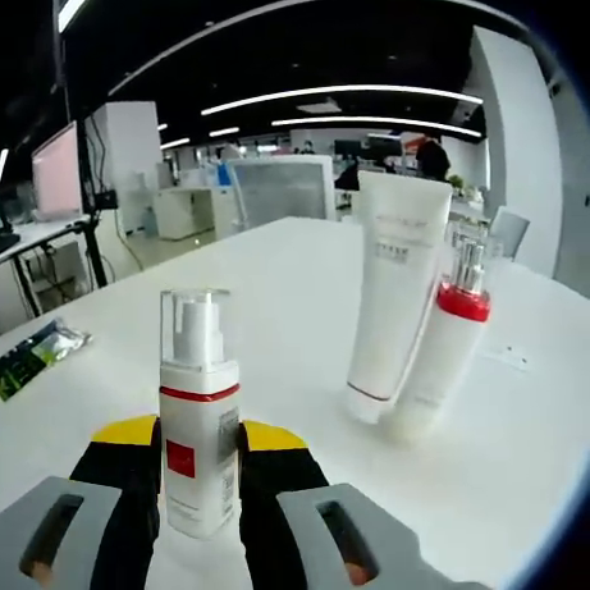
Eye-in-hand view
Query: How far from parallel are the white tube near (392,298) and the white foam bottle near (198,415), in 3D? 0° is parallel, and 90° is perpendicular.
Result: 25 degrees
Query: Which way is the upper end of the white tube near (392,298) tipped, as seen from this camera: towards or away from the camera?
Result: Towards
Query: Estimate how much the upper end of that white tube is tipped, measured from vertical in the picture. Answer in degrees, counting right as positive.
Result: 9
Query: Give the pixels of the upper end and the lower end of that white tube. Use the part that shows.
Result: (398,173) and (360,420)
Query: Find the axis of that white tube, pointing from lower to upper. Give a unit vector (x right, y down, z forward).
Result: [0.02, -0.93, -0.37]
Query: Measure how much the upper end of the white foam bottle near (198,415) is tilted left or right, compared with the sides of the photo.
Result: Left by 2 degrees
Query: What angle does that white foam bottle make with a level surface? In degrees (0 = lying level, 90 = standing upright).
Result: 60 degrees
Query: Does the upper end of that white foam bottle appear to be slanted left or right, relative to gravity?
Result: Right
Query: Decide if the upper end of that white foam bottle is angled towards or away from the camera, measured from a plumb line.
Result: Away
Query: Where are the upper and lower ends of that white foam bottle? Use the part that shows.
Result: (194,290) and (203,538)
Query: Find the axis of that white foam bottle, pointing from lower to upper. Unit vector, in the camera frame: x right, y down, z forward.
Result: [-0.05, -1.00, 0.05]
